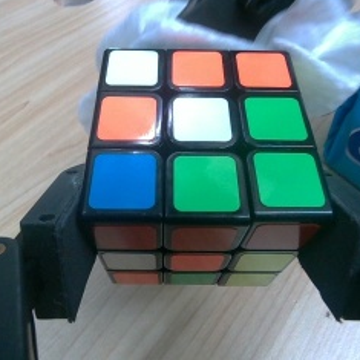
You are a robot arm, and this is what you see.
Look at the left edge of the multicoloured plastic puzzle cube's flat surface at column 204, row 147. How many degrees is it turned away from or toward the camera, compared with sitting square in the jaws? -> 0 deg
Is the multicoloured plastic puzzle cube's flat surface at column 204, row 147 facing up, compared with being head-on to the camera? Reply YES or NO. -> YES
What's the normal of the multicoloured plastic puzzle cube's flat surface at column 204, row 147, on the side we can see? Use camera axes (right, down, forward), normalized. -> [0.04, -0.49, -0.87]
